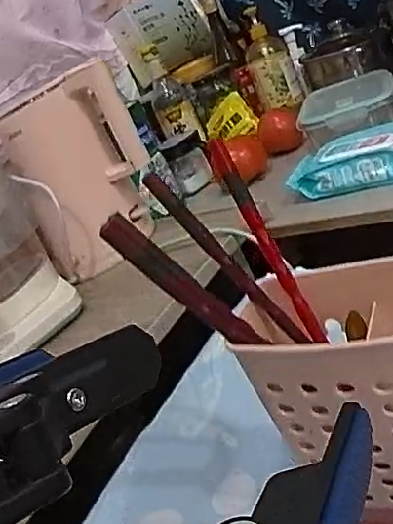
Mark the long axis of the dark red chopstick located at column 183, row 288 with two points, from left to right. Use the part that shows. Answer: column 106, row 221 and column 263, row 352
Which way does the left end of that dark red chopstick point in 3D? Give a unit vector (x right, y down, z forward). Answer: [-0.73, -0.61, -0.32]
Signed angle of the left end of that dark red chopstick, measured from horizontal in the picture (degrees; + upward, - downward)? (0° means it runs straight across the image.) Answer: 40
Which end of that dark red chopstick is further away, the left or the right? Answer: Right.
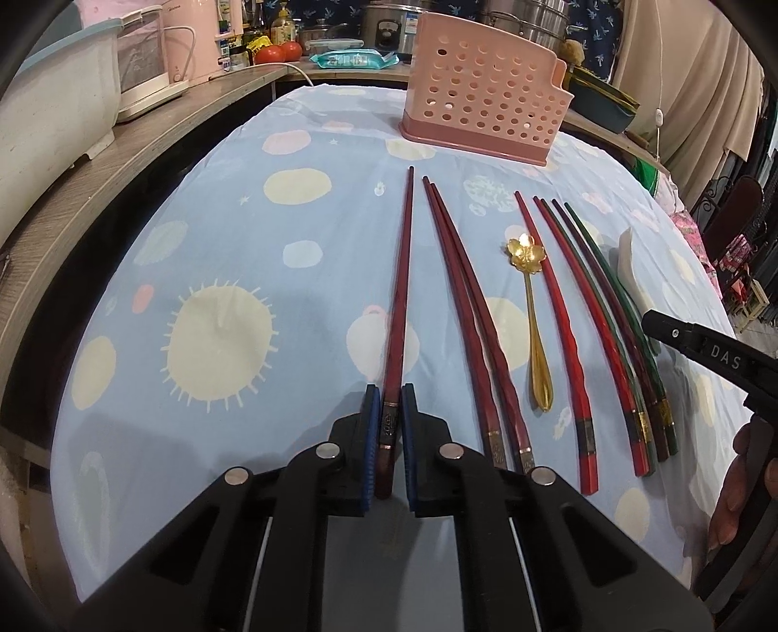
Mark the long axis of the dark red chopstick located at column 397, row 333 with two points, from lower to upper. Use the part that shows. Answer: column 381, row 498 and column 411, row 166
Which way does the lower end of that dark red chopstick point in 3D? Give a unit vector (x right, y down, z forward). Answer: [-0.09, 0.81, -0.58]
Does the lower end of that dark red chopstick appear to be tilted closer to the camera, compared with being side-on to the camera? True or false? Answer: True.
